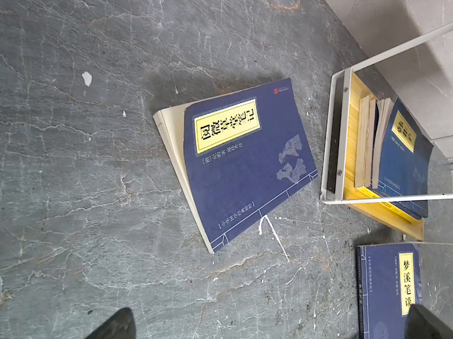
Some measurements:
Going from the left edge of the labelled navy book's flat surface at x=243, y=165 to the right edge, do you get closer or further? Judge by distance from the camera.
further
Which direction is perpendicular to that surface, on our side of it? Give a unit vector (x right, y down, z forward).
(0.61, -0.06, -0.79)
